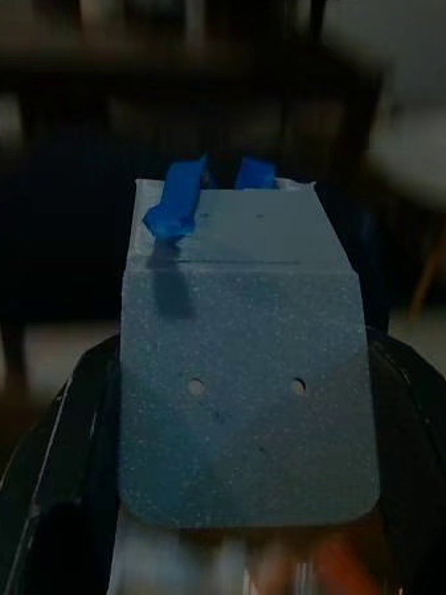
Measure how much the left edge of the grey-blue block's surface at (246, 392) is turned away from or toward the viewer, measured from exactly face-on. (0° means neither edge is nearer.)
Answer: 8° toward the viewer
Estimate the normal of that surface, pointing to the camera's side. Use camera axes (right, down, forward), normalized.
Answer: (0.09, -0.10, -0.99)
